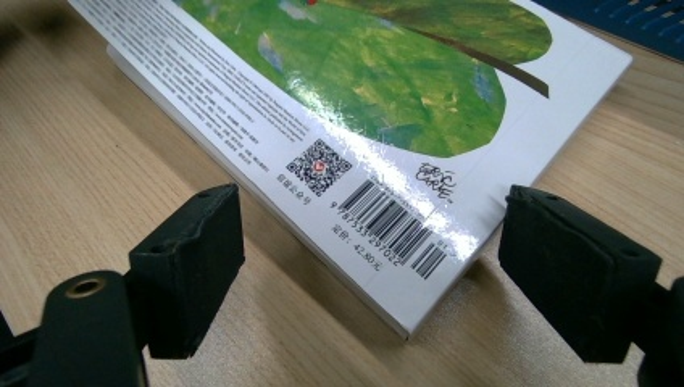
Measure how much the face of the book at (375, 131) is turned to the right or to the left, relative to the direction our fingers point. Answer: Left by 1 deg
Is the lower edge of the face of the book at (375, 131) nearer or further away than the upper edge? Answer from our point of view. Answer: Nearer
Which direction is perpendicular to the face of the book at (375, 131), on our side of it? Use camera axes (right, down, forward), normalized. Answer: x=-0.01, y=-0.38, z=-0.92
